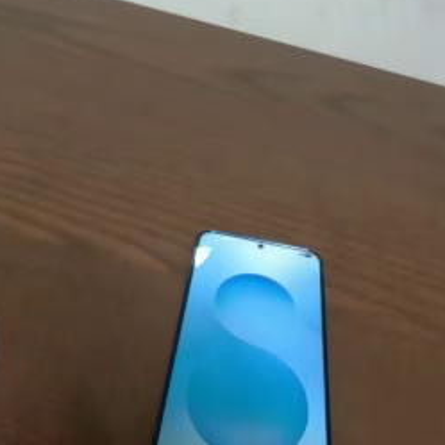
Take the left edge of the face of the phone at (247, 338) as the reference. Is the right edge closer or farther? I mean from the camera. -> farther
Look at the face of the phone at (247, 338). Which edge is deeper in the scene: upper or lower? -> the upper edge
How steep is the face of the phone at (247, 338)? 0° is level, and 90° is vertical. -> 2°
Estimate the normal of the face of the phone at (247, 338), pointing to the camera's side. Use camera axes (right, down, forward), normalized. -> (0.18, -0.71, -0.68)
